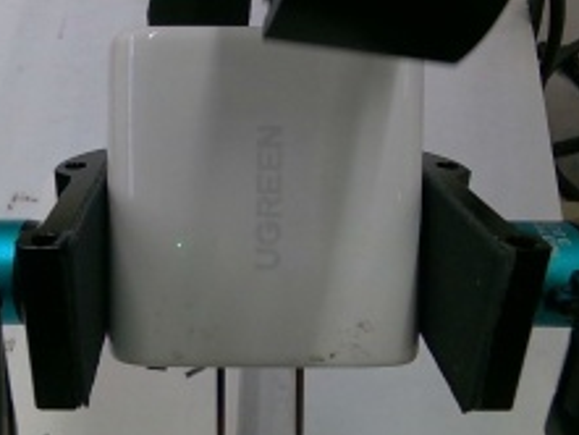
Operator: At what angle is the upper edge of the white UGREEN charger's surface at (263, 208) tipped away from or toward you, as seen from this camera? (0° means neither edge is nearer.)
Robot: Toward me by 6°
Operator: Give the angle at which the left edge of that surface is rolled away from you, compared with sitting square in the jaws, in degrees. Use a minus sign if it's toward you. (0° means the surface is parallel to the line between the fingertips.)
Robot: 1
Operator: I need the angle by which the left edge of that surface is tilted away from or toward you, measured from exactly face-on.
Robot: Toward me by 5°
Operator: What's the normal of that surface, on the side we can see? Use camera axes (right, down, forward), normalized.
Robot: x=0.13, y=0.12, z=-0.98
